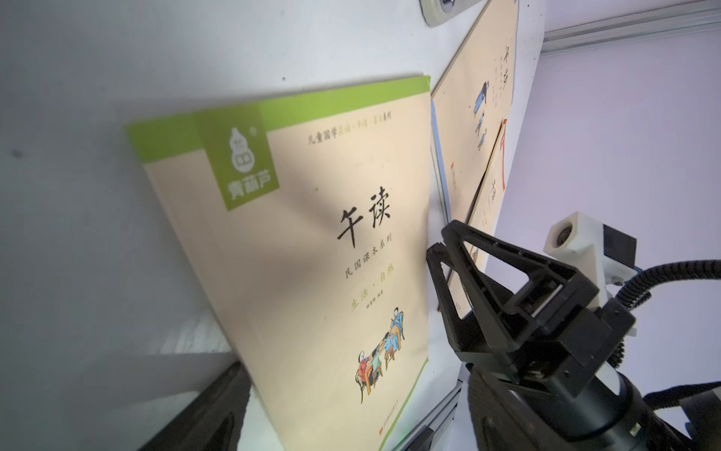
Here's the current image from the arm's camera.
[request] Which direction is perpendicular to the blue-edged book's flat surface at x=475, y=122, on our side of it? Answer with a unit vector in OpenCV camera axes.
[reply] x=0.80, y=0.20, z=-0.56
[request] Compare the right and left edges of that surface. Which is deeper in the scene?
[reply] the right edge
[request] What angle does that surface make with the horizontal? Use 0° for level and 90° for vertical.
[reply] 2°
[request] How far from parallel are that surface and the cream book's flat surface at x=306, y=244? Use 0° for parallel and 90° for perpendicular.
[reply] 2°
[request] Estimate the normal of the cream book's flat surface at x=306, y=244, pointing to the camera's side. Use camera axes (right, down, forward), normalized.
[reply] x=0.79, y=0.20, z=-0.58
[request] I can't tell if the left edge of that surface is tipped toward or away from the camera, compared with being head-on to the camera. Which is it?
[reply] toward the camera
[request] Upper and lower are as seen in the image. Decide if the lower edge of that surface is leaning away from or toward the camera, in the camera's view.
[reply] away from the camera
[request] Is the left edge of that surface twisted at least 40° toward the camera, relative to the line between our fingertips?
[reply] yes
